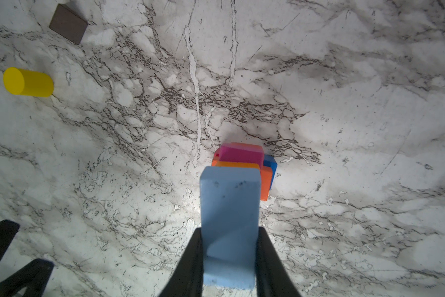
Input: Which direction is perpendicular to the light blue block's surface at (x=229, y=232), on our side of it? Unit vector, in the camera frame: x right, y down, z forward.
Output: [-0.13, 0.20, -0.97]
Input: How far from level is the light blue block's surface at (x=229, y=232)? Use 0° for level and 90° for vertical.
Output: 3°
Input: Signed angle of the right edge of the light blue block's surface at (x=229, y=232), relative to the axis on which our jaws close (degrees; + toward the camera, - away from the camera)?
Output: 5
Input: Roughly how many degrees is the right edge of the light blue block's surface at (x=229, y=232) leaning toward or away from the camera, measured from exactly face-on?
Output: 6° toward
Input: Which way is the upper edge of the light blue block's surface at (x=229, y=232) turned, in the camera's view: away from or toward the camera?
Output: Toward
